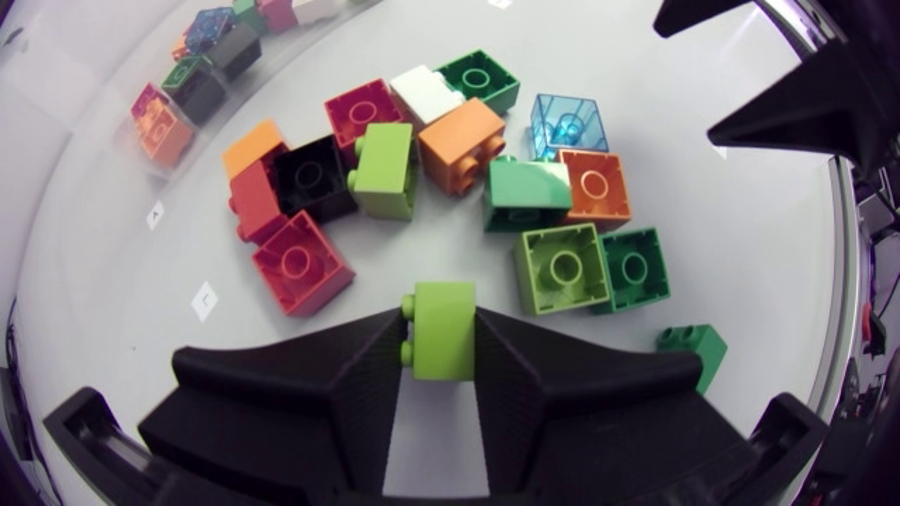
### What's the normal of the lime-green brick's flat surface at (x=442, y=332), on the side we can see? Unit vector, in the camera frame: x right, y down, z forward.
(0.08, -0.12, -0.99)

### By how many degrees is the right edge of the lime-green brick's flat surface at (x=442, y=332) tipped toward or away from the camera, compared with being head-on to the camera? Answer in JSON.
{"direction": "away", "degrees": 3}

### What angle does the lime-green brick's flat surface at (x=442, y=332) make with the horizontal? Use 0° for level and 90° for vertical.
8 degrees

